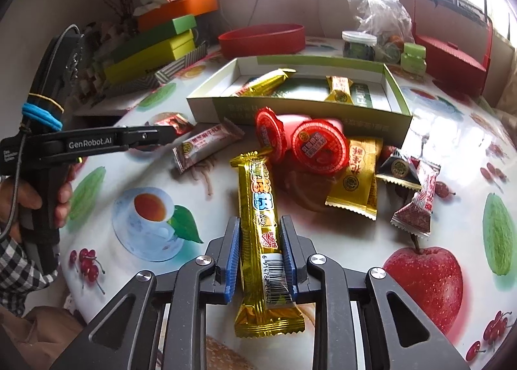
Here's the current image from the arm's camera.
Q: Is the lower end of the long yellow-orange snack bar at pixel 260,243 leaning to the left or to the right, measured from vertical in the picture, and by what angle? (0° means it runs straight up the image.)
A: To the right by 5 deg
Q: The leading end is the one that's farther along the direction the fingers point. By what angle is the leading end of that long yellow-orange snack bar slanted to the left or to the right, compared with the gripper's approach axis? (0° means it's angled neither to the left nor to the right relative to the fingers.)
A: To the left by 5 deg
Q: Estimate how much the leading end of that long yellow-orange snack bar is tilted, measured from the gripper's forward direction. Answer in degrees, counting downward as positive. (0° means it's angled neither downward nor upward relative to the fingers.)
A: -36
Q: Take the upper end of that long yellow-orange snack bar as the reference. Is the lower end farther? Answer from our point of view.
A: No
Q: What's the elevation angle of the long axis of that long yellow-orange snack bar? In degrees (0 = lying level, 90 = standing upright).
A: 2 deg
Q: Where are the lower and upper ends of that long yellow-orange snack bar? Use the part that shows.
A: 268,335 and 252,149
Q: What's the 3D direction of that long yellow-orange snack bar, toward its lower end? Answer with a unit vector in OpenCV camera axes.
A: [0.08, 0.82, -0.57]
